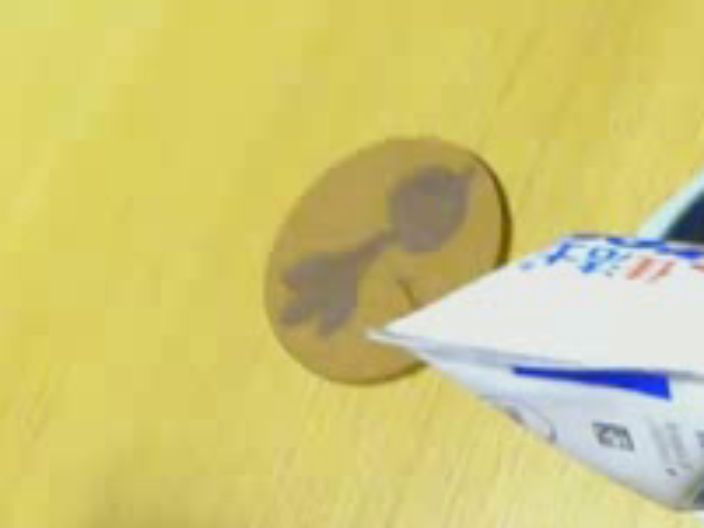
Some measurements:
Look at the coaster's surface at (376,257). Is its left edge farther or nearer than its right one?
farther
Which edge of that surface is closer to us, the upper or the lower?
lower
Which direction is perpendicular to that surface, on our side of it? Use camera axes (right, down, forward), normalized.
(-0.53, -0.41, -0.74)
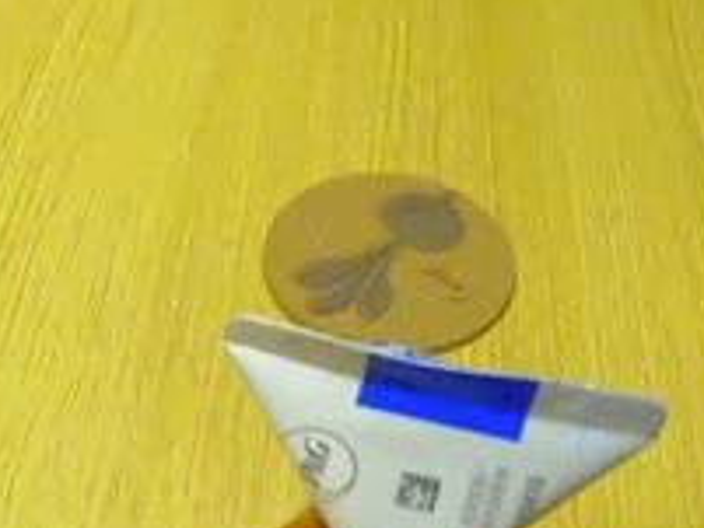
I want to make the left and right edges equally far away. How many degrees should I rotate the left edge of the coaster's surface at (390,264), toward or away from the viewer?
turn it 7 deg away from the viewer
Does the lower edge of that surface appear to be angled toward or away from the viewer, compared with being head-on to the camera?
toward
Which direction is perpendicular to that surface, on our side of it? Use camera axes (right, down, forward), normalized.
(0.07, -0.62, -0.78)
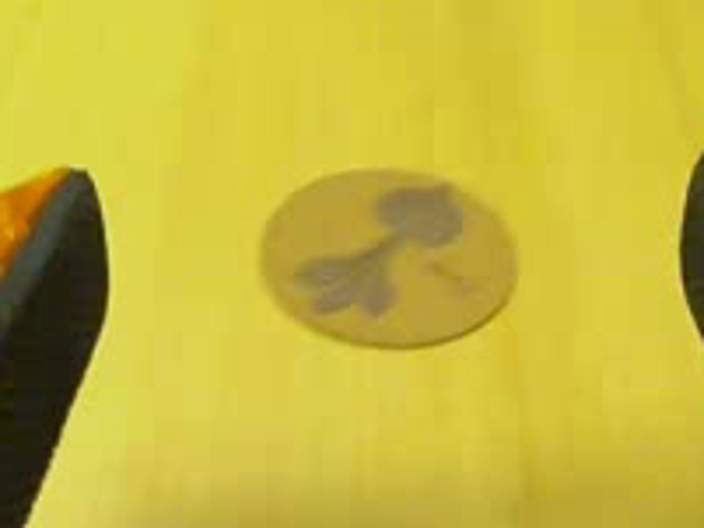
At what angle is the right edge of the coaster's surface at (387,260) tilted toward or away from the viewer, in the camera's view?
6 deg away
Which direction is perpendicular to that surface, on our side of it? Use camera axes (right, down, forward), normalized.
(0.07, -0.54, -0.84)
